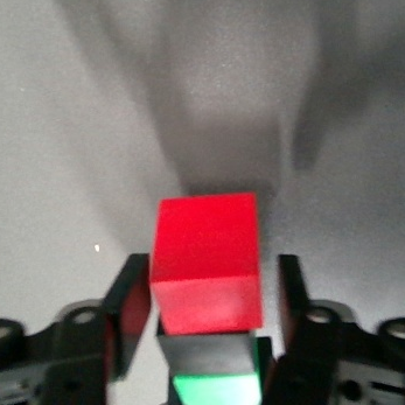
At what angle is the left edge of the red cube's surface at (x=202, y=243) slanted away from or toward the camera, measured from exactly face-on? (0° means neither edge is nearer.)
away by 6 degrees
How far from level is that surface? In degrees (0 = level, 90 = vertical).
90 degrees
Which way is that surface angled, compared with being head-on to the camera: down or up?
up
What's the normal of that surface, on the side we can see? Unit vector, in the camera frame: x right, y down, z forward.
x=-0.08, y=-0.68, z=-0.72
